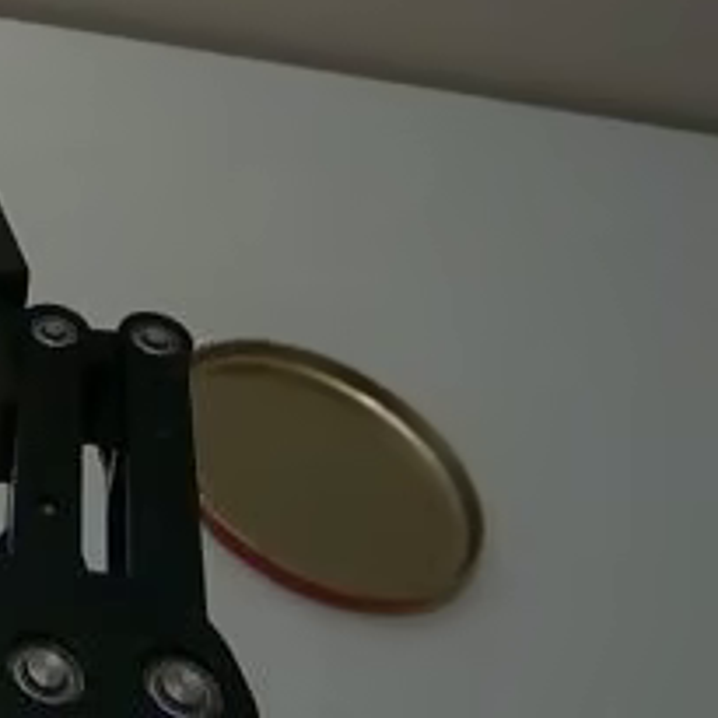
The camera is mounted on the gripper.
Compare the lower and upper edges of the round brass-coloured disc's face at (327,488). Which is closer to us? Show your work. Normal (right, down, forward): [0.42, -0.59, -0.68]
Result: The lower edge
